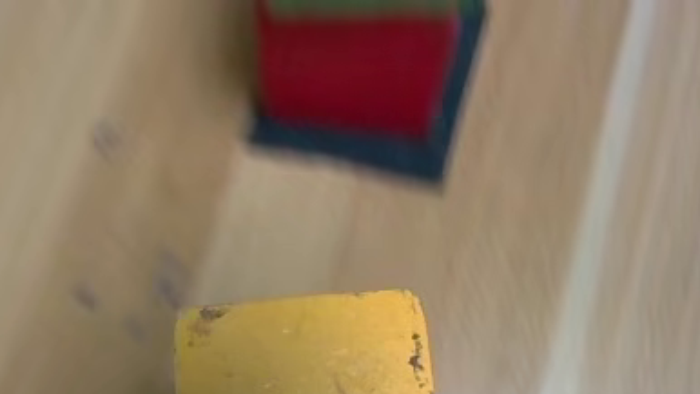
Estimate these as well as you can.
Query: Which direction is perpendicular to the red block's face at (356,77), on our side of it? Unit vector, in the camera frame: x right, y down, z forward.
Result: (-0.19, 0.80, -0.57)
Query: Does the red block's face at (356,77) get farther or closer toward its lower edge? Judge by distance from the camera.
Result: Farther.
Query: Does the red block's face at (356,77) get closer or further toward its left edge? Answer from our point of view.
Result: Further.
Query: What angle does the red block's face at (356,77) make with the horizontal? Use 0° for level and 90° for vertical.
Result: 85 deg.
